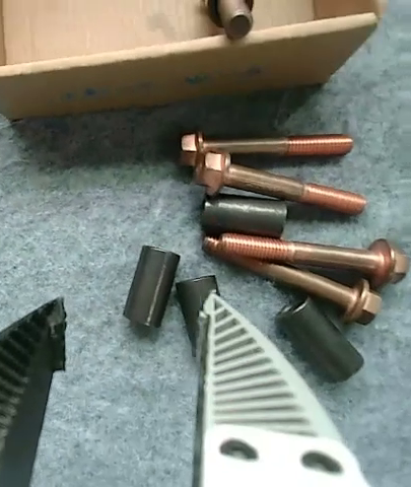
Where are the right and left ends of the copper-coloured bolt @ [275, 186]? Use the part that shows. [364, 206] and [196, 168]
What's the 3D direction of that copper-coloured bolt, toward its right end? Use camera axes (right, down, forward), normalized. x=0.91, y=0.20, z=0.37
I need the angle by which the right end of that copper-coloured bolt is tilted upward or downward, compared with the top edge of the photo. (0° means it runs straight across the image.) down by 13°
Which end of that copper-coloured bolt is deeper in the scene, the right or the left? right
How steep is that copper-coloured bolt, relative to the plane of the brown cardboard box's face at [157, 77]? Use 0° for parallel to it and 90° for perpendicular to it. 15°
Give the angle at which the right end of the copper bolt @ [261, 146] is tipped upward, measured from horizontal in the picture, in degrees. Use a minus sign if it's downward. 0
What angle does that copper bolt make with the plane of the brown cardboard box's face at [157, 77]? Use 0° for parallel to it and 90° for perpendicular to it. 4°
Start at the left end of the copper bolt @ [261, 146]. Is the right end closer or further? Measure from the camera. further
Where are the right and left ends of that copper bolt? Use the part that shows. [352, 145] and [181, 146]
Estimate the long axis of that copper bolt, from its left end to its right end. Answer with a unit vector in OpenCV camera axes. x=0.98, y=0.00, z=0.22
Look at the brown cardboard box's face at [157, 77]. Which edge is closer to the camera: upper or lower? upper
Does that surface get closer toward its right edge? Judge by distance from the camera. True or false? false
